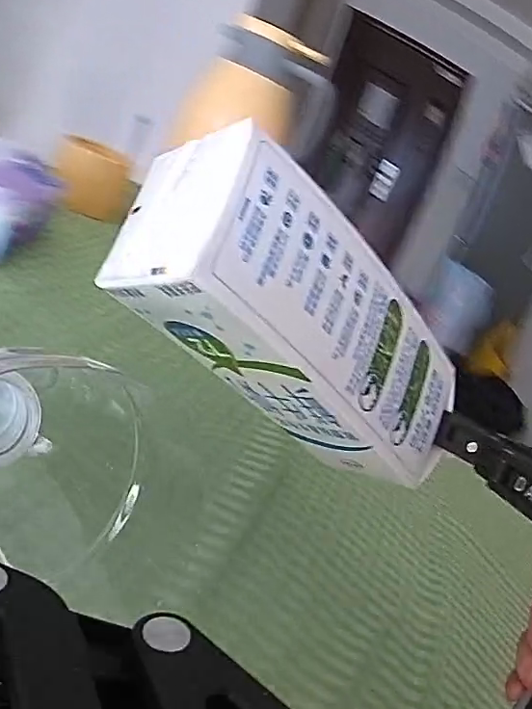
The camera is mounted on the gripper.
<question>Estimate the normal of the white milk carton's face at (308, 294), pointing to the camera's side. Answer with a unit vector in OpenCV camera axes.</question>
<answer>[0.70, 0.07, -0.71]</answer>
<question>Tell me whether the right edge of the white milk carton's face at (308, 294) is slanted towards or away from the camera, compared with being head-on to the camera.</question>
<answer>away</answer>
